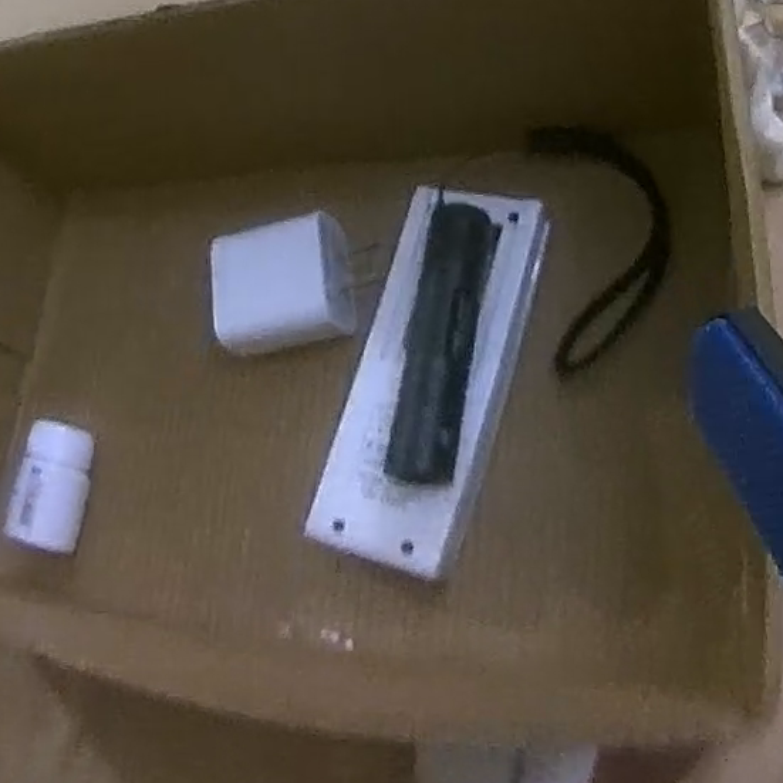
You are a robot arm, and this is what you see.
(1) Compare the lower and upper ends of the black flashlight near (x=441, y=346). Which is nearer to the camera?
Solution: The lower end
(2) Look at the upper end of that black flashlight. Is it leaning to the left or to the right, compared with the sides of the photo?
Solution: To the right
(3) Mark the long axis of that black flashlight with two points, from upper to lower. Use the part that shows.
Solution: (x=463, y=204) and (x=417, y=487)
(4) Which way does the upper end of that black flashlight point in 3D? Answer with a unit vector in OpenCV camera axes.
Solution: [0.17, -0.93, 0.34]
